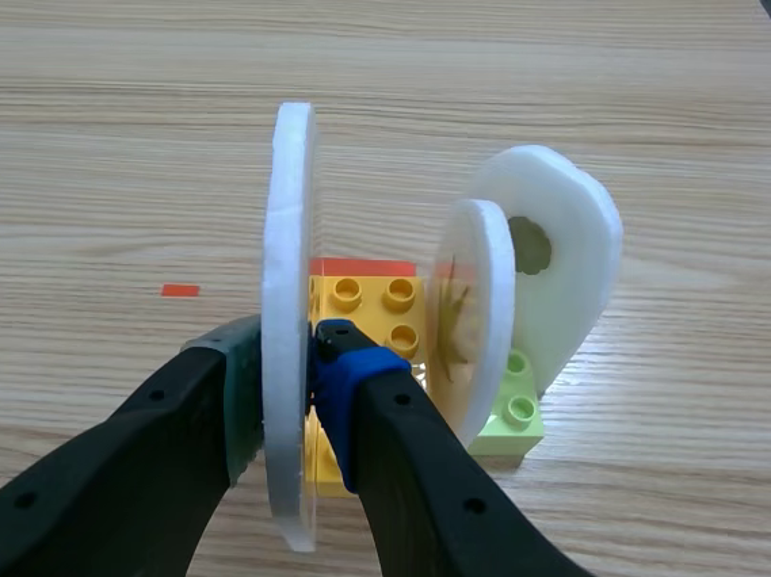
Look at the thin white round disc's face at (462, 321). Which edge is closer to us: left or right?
Right
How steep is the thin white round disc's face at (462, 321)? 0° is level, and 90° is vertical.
85 degrees
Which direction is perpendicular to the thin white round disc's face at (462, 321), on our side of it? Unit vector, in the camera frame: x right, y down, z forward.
x=-0.98, y=-0.05, z=-0.17
